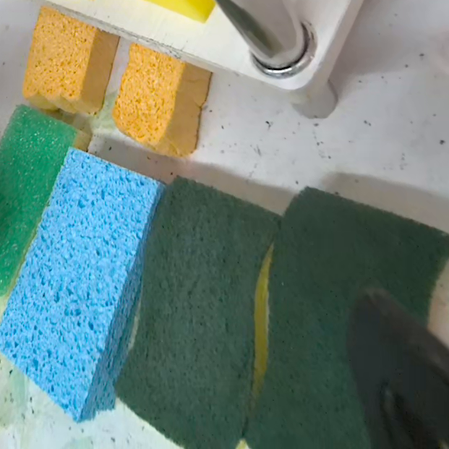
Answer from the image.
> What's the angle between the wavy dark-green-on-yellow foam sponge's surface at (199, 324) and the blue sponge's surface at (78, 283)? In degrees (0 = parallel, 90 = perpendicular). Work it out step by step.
Normal (right, down, forward): x=-0.33, y=-0.16, z=-0.93
Other normal: x=-0.37, y=-0.17, z=-0.91
Result: 2°
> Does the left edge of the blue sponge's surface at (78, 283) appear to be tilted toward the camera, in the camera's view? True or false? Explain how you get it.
Normal (right, down, forward): x=-0.37, y=-0.17, z=-0.91
Result: false
